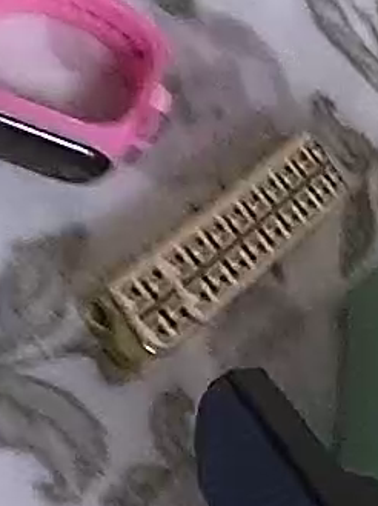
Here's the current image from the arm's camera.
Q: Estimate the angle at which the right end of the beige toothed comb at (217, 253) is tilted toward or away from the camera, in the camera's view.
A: away by 38 degrees
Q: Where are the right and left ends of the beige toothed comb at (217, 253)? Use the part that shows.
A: (332, 150) and (99, 352)
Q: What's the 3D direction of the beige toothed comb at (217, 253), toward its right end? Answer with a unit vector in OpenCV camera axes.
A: [0.63, -0.51, 0.58]
